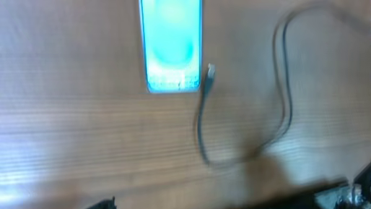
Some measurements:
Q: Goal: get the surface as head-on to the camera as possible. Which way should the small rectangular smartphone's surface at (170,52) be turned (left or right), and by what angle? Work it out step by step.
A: Normal (right, down, forward): [0.22, 0.27, -0.94]
Result: Turn it 10 degrees left
